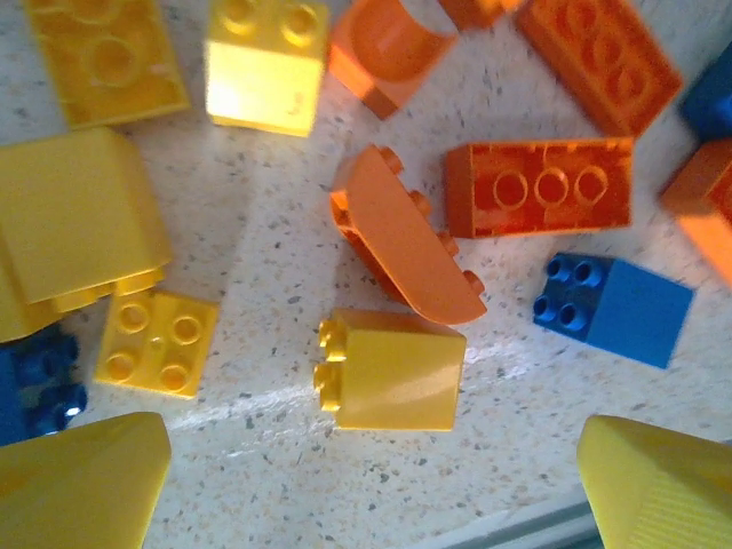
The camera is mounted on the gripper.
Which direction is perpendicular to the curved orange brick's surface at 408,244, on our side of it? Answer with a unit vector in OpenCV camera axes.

x=0.23, y=0.12, z=-0.97

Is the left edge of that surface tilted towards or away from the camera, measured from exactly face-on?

towards the camera

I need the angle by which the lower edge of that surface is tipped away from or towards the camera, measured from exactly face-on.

3° away from the camera

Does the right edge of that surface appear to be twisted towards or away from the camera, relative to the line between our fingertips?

away from the camera

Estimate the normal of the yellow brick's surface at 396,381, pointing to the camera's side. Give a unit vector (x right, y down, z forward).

x=0.21, y=0.11, z=-0.97

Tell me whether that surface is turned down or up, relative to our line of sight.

down

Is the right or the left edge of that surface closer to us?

the left edge

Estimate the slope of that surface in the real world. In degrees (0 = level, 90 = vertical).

2°

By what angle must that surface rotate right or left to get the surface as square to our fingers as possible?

turn it 14° left

